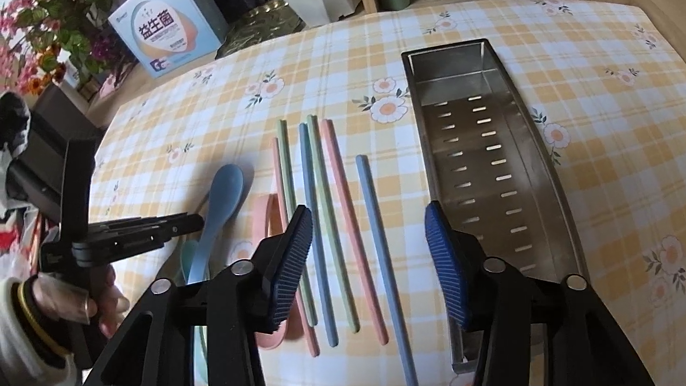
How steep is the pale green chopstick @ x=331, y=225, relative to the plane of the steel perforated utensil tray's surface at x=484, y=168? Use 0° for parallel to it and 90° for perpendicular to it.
1°.

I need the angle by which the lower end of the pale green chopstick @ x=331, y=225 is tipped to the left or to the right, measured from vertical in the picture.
Right by 12°.

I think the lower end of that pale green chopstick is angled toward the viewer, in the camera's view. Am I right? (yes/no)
Yes.

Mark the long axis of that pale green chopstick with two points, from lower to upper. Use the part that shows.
x=356, y=332 and x=310, y=115

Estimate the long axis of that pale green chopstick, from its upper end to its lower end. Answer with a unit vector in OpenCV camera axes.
x=0.20, y=0.85, z=-0.49

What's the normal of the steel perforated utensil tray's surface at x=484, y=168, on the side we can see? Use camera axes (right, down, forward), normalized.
x=-0.31, y=-0.44, z=-0.84

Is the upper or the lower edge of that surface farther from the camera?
Upper.

